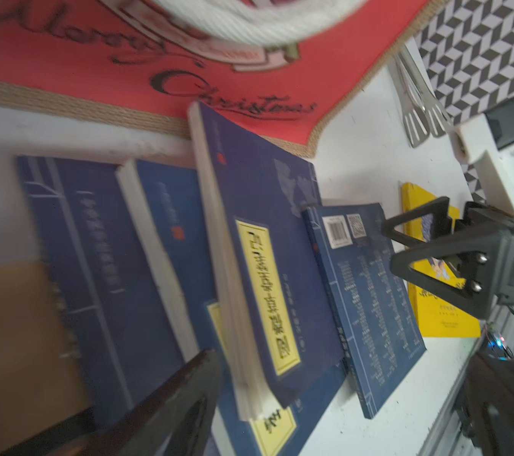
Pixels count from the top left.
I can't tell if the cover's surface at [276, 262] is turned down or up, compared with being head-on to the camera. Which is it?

Up.

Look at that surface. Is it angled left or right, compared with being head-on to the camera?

Right.

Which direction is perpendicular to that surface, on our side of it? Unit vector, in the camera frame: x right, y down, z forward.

[0.65, -0.33, -0.68]

